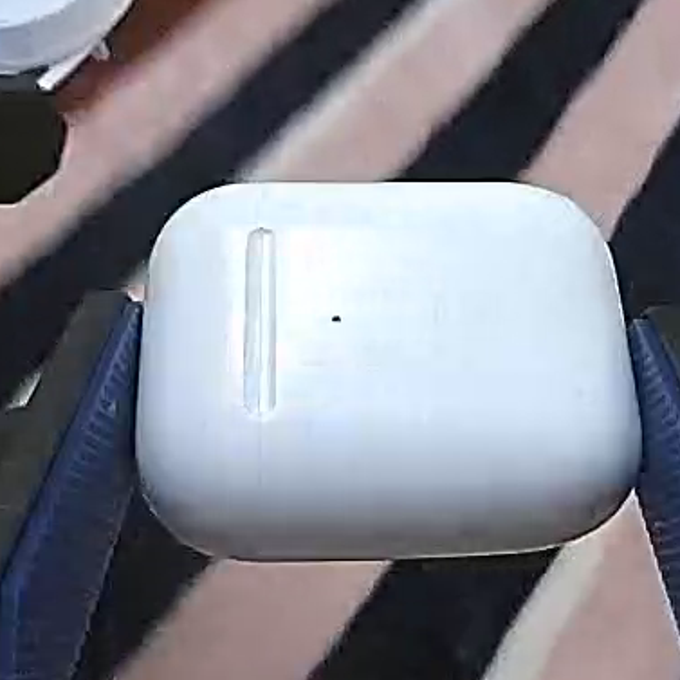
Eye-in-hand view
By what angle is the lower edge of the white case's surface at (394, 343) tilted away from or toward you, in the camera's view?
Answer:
Toward me by 26°
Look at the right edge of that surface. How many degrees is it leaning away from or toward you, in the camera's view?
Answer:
Away from me by 2°
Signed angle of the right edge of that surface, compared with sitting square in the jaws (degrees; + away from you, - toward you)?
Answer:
1
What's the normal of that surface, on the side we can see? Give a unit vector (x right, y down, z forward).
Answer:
(0.00, -0.45, -0.90)
